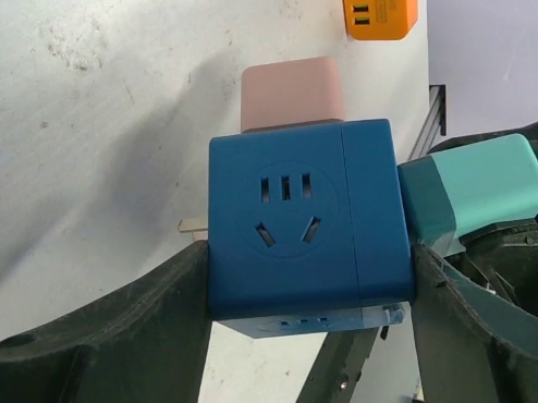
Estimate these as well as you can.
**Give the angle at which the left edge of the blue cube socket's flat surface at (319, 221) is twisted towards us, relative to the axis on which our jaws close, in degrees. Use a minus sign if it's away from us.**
-3

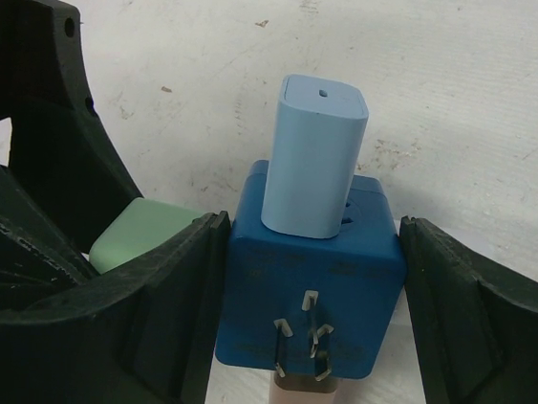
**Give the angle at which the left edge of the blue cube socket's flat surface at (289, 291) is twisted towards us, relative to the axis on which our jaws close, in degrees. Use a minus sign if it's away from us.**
0

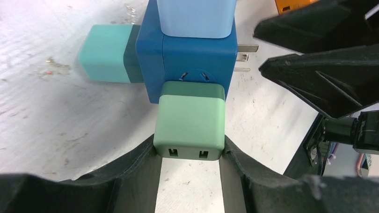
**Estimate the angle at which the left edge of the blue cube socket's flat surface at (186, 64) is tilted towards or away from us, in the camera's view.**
6 degrees away from us

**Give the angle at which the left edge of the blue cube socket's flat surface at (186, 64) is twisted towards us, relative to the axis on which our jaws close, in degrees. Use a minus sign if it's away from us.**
-2

